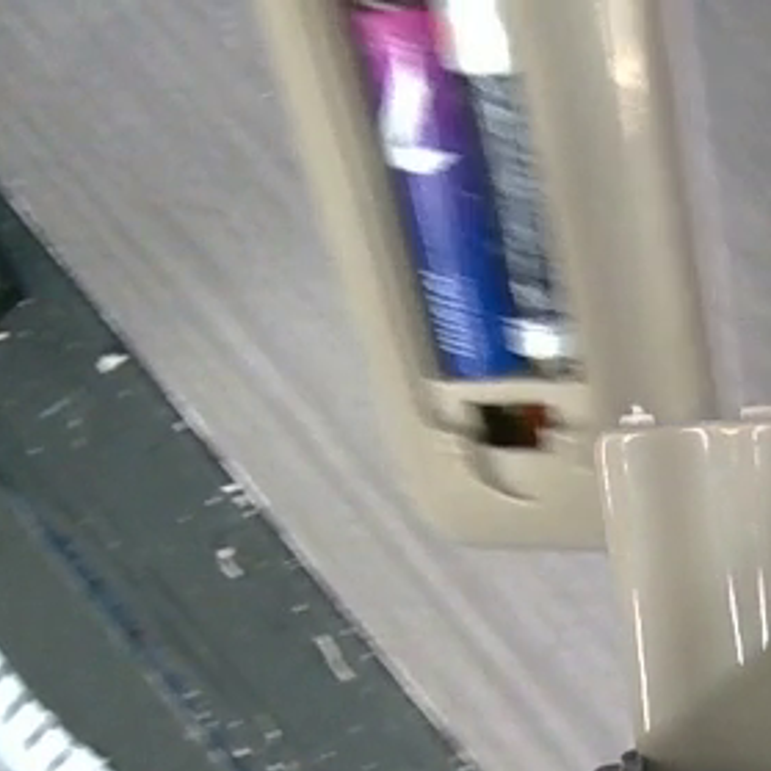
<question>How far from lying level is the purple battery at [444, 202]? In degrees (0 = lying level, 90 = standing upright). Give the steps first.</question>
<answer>Ends: lower [490, 378]; upper [393, 5]
Axis, upper to lower (right, down, forward): (0.25, 0.96, 0.13)
Up: (-0.51, -0.04, -0.86)
Result: 16 degrees</answer>
